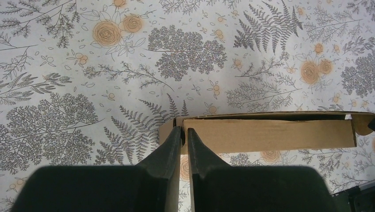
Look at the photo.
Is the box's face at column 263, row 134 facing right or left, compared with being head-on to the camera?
right
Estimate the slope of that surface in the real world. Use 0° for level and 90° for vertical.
6 degrees
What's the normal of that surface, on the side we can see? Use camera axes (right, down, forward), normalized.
[0.23, 0.02, -0.97]
